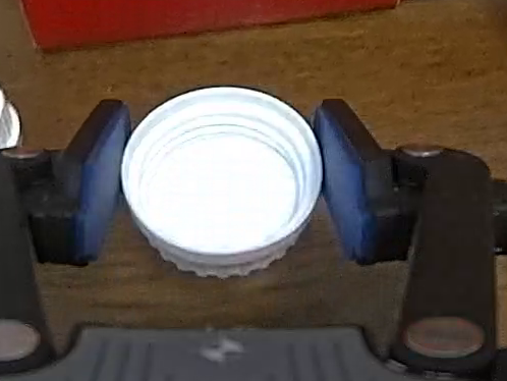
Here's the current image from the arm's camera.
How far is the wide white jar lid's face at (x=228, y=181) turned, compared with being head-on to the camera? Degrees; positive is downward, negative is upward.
-27

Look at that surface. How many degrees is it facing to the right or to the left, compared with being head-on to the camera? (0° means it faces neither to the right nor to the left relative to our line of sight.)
Left by 2°

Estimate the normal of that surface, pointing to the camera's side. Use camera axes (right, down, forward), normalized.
x=0.00, y=-0.45, z=-0.90

